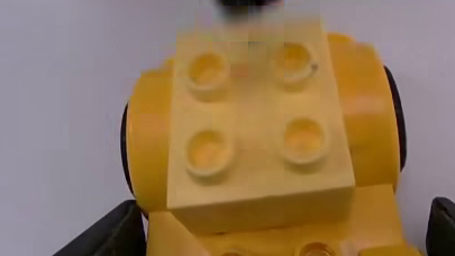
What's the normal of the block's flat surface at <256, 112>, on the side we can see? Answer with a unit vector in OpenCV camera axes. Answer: [-0.18, -0.28, -0.94]
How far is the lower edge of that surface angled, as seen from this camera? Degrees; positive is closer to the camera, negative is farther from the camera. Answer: 18
